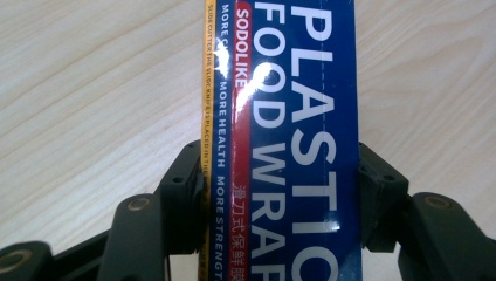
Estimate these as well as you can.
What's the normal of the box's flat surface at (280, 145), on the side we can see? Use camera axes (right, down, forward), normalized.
(0.10, -0.14, -0.99)
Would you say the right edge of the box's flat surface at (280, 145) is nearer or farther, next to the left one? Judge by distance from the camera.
Farther.
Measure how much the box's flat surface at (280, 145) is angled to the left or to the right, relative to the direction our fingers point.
To the right by 6 degrees.
